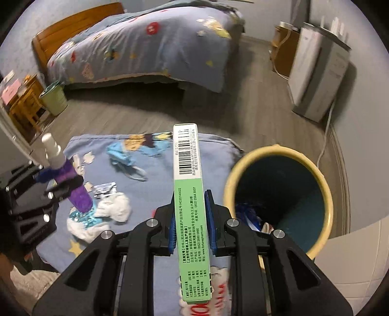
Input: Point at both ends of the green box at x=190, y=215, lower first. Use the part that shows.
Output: x=197, y=303 and x=185, y=123
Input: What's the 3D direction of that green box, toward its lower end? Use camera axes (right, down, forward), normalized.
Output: [0.07, 0.93, -0.37]
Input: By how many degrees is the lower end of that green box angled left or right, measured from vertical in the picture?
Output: 4° right.
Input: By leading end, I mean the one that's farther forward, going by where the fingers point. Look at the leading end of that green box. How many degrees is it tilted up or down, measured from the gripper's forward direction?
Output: 54° up.
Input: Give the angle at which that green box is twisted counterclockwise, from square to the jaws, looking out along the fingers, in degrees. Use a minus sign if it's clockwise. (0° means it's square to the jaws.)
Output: 5
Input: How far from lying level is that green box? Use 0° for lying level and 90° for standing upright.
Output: 11°.
